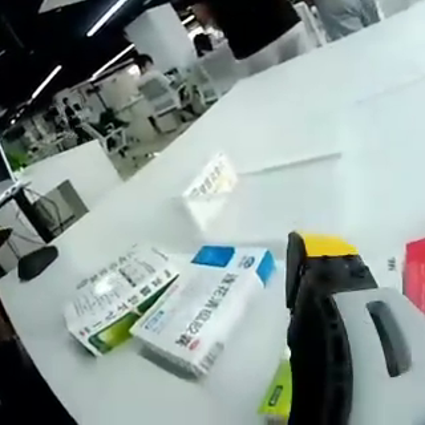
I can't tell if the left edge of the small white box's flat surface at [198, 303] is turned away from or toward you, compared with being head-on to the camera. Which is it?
away
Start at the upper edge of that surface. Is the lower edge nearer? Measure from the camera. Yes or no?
yes
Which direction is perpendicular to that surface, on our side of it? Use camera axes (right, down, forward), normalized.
(-0.39, -0.75, -0.53)
